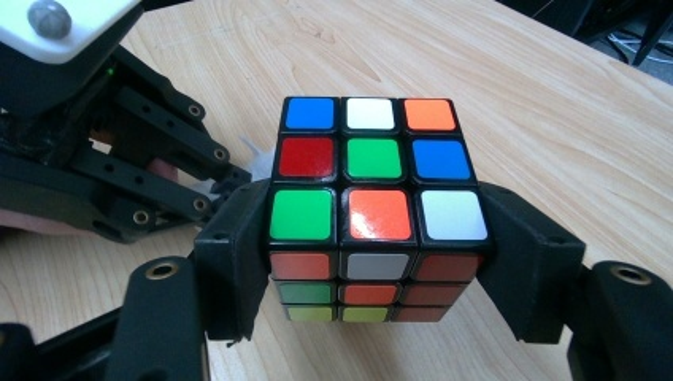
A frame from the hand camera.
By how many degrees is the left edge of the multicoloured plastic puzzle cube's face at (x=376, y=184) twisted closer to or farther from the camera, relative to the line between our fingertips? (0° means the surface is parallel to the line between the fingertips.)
Closer to the camera by 1°
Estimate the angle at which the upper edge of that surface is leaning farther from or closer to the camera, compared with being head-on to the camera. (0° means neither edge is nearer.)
Farther from the camera by 36°
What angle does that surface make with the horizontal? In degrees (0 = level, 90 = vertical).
4°
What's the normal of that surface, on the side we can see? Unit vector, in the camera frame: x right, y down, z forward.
x=0.03, y=-0.57, z=-0.82
